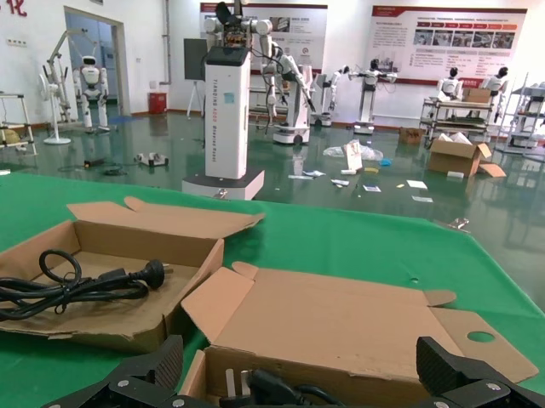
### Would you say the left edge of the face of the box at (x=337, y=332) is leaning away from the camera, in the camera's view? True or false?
False.

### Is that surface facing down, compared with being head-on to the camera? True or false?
False.

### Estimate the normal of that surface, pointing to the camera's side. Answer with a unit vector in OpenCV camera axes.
(0.08, -0.99, -0.15)

